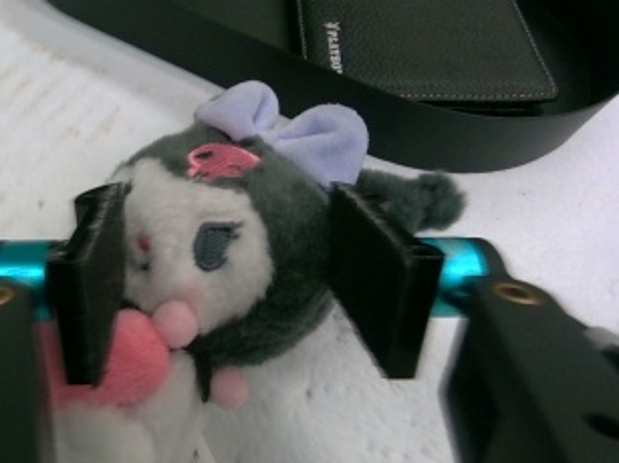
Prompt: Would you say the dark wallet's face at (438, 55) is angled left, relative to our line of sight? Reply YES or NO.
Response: NO

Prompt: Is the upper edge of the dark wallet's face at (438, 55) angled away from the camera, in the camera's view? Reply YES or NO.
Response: YES

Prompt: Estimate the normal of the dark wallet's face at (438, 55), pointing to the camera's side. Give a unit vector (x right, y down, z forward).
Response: [0.18, -0.50, -0.85]

